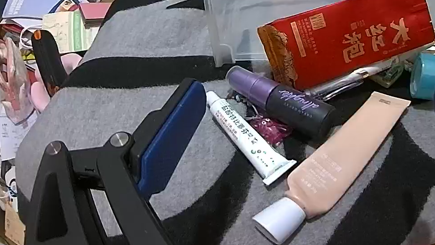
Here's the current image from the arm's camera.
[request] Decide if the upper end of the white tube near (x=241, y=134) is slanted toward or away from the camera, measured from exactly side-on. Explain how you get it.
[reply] Ends: upper (x=204, y=89); lower (x=281, y=176)
Axis, lower to upper (right, down, forward): (-0.53, -0.69, 0.50)
Result: Away from the camera.
